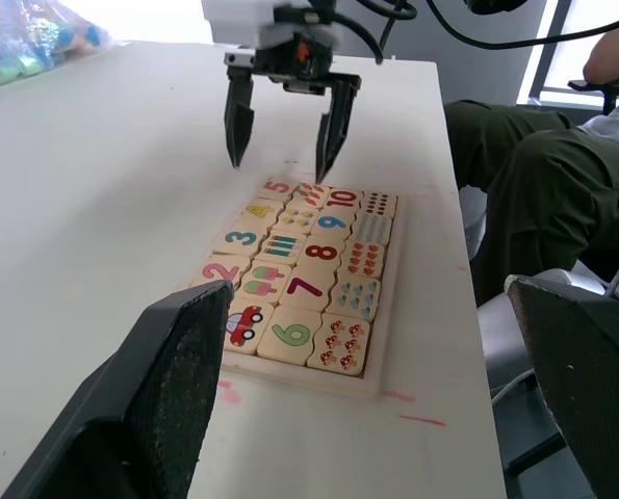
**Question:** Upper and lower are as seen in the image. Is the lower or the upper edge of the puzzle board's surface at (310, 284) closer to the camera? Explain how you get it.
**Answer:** Normal (right, down, forward): [0.00, -0.79, -0.61]
Result: Lower

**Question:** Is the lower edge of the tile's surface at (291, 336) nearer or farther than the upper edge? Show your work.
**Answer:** Normal (right, down, forward): [0.01, -0.78, -0.62]
Result: Nearer

